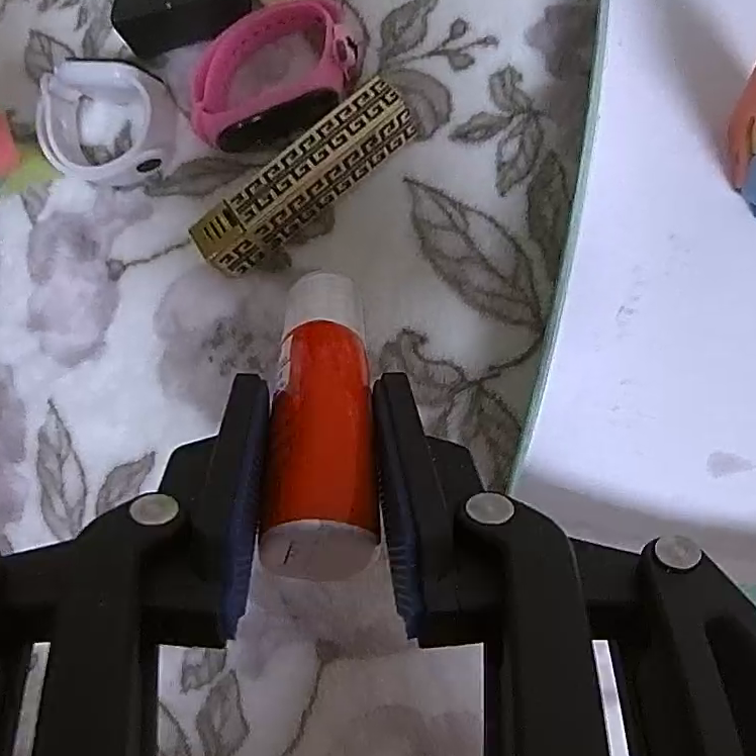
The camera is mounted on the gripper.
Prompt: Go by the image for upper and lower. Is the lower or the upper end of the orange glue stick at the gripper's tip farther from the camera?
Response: The upper end

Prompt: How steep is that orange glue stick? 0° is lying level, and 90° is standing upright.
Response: 37°

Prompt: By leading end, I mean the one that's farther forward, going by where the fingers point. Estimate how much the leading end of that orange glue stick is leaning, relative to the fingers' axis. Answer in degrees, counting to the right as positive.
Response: 3

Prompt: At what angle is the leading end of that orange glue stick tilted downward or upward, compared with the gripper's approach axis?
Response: Upward by 17°

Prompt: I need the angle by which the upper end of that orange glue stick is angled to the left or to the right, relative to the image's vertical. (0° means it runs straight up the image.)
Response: To the right by 2°

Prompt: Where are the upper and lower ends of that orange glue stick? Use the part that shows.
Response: (329, 272) and (317, 580)

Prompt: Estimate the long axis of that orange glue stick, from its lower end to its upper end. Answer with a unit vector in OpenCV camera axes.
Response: [-0.04, -0.72, 0.70]

